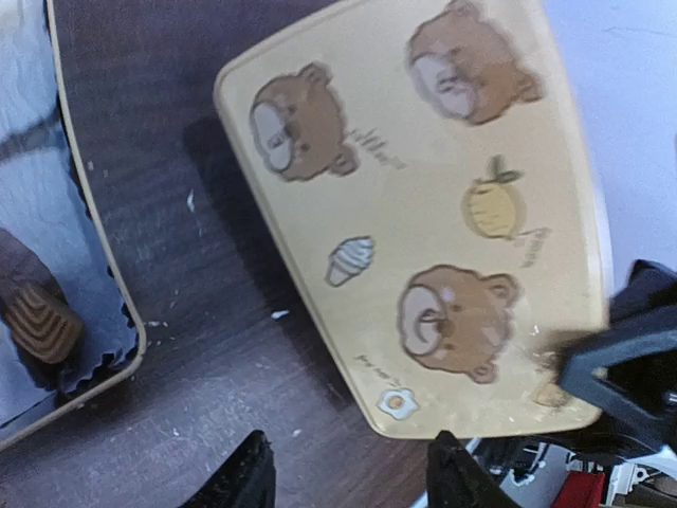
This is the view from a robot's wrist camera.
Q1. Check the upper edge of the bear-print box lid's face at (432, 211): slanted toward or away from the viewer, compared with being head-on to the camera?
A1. toward the viewer

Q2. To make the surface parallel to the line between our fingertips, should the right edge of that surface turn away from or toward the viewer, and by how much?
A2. turn it away from the viewer by 18°

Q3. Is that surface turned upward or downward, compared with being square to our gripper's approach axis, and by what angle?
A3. downward by 3°

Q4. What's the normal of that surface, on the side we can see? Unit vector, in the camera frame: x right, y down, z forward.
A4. (-0.34, 0.41, -0.85)

